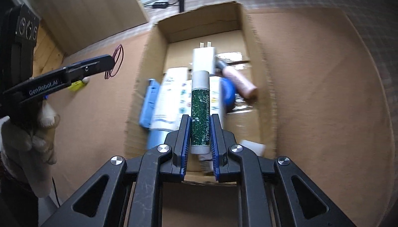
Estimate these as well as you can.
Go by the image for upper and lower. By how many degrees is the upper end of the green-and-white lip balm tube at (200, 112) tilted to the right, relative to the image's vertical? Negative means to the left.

1

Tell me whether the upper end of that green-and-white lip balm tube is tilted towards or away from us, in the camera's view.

Away.

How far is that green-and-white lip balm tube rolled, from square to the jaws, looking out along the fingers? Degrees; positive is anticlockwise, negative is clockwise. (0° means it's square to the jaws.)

-1

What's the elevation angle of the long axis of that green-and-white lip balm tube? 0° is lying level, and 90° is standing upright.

7°.

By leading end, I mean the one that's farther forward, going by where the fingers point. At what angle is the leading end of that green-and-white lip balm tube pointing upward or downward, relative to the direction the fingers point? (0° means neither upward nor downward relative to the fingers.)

Up by 52°.

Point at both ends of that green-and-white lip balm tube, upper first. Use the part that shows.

(201, 70) and (199, 154)

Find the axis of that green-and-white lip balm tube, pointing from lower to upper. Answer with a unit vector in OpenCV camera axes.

[0.02, -0.98, 0.19]

